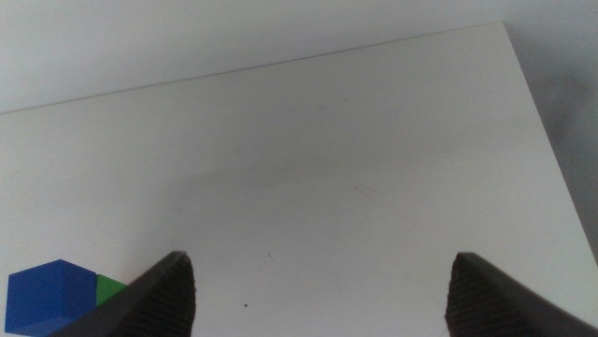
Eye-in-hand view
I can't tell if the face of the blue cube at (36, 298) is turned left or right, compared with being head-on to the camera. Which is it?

left

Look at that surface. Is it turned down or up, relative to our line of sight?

up

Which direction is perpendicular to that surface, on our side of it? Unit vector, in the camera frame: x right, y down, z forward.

(-0.18, -0.37, -0.91)

